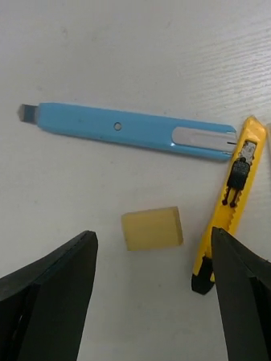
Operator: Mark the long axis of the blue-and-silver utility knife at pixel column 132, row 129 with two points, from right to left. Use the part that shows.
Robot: column 236, row 145 and column 19, row 112
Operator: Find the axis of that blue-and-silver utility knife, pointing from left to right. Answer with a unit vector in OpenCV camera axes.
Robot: x=0.91, y=0.18, z=-0.36
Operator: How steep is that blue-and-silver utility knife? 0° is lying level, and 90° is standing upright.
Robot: 3°
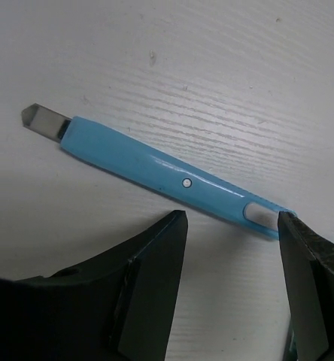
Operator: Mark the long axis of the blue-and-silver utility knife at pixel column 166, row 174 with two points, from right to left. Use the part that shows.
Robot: column 284, row 225 and column 22, row 112
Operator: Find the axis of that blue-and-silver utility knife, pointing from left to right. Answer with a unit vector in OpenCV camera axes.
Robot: x=0.91, y=0.40, z=0.11
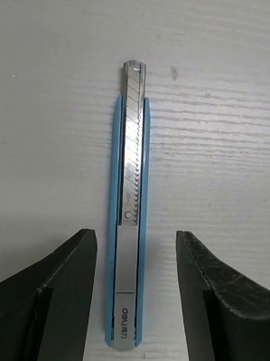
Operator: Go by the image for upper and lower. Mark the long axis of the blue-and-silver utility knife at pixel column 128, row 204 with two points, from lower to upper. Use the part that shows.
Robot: column 124, row 350 and column 132, row 60
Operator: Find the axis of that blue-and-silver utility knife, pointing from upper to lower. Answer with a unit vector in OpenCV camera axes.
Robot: x=-0.03, y=1.00, z=-0.04
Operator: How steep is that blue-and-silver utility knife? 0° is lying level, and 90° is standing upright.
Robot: 0°
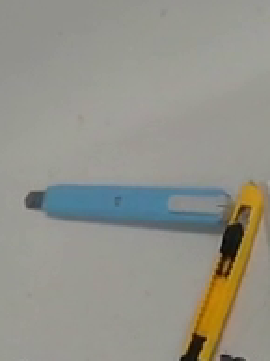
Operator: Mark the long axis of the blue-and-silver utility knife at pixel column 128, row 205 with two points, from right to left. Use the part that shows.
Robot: column 231, row 212 and column 25, row 197
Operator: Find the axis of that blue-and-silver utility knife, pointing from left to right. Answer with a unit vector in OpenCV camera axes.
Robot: x=0.81, y=0.04, z=-0.59
